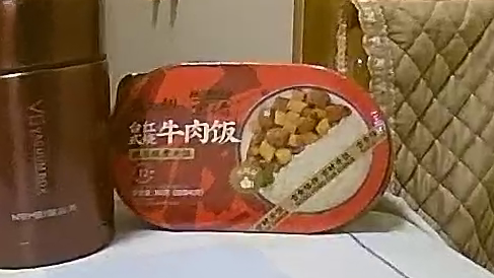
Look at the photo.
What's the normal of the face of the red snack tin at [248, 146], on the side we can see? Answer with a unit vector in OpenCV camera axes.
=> x=-0.09, y=-0.09, z=-0.99
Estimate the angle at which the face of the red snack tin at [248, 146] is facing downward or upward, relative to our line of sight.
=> 5 degrees up.
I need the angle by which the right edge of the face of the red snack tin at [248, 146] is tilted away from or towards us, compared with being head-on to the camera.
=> 5 degrees towards.
